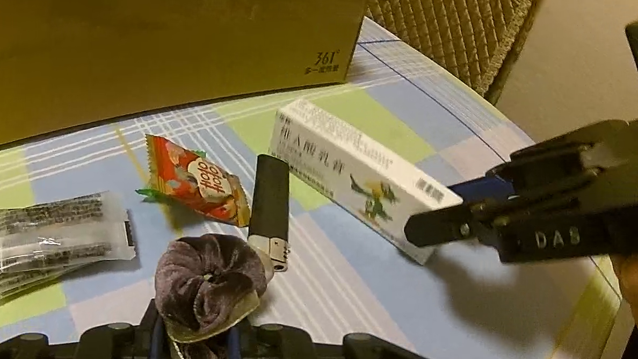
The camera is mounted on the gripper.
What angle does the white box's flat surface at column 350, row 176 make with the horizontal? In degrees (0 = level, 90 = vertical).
86 deg

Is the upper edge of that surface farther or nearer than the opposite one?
nearer

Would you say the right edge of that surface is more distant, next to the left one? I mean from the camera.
nope

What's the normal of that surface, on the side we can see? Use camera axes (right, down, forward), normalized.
(-0.54, 0.40, -0.74)

